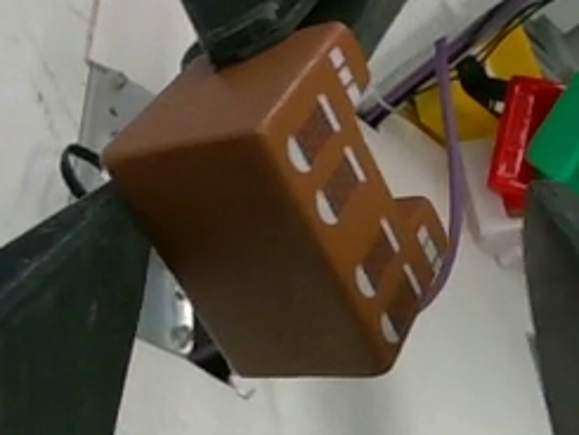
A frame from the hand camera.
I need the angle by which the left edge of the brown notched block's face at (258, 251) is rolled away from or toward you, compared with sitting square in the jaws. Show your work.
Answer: Normal (right, down, forward): (-0.40, 0.59, -0.71)
Line between the fingertips: (1.00, 0.01, -0.08)
Result: Away by 20 degrees
